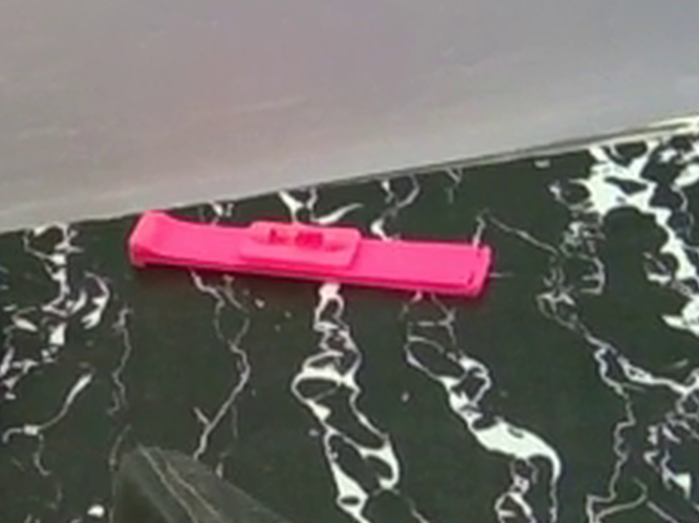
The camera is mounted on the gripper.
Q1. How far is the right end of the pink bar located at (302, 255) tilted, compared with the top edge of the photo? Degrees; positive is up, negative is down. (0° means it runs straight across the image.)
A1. -6

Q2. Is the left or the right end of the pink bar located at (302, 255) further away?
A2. the left end

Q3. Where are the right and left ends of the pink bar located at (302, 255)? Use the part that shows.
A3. (491, 274) and (128, 237)

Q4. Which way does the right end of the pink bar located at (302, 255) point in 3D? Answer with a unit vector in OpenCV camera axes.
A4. [0.97, 0.11, -0.19]

